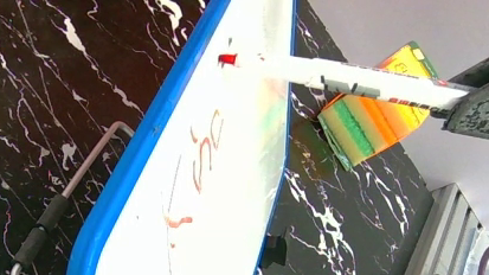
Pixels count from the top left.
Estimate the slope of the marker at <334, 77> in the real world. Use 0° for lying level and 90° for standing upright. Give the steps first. Ends: left <218, 57>; right <468, 99>
Axis, right to left (right, down, forward): [-0.95, -0.19, -0.22]
Up: [0.70, -0.47, -0.53]
Result: 28°
